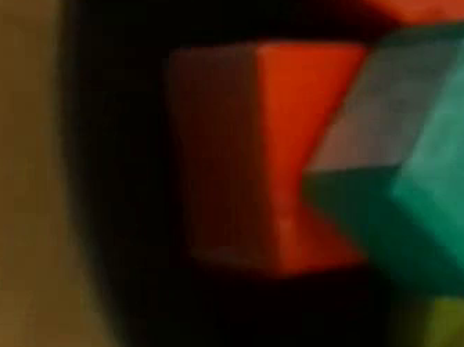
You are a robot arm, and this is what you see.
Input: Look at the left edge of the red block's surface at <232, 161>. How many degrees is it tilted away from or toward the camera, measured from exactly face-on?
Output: away by 55°
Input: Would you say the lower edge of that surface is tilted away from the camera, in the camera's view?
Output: yes
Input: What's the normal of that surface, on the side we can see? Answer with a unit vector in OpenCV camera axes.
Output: (-0.82, 0.11, -0.56)
